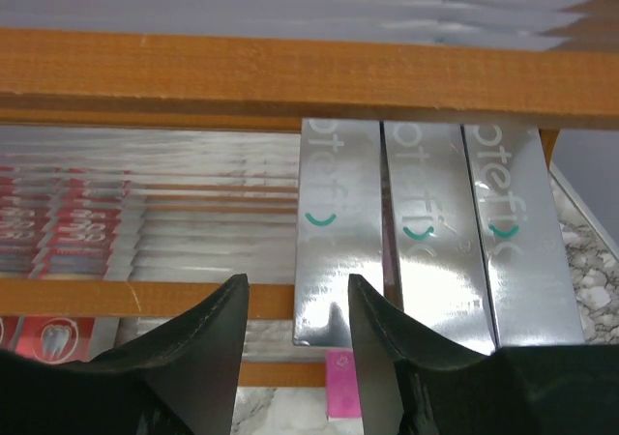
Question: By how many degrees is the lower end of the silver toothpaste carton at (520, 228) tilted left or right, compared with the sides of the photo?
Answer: 10 degrees right

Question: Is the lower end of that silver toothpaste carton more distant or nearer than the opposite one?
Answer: nearer

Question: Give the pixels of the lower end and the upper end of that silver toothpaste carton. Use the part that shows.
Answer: (540, 345) and (499, 116)

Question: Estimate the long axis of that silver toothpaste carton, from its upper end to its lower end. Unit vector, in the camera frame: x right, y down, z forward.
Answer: x=-0.01, y=0.93, z=-0.37

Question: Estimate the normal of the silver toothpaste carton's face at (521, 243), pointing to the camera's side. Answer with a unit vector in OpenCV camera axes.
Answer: x=0.03, y=-0.37, z=-0.93

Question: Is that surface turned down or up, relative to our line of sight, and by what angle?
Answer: 20 degrees up

